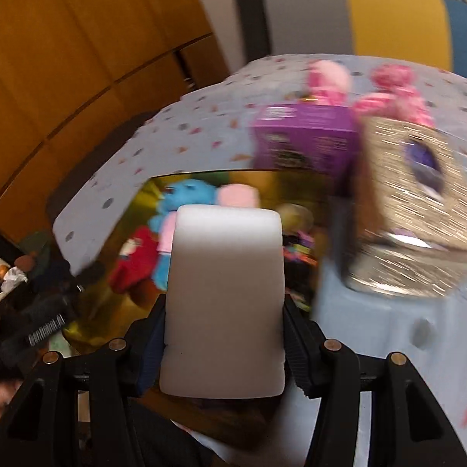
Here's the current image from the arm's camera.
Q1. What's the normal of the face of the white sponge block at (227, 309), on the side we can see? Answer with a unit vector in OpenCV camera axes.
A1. x=0.09, y=-0.40, z=-0.91

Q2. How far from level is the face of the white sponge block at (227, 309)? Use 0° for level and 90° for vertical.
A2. 27 degrees

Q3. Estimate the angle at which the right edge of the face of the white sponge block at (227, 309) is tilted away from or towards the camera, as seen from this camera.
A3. 4 degrees away

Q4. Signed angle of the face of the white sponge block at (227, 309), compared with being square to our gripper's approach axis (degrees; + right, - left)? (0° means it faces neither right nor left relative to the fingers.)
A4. 3

